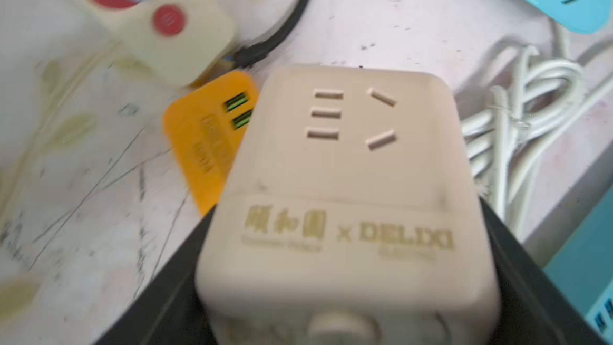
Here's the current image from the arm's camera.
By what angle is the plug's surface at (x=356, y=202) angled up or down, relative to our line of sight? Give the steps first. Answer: Normal (right, down, forward): x=-0.04, y=-0.54, z=-0.84
Result: Up by 29 degrees
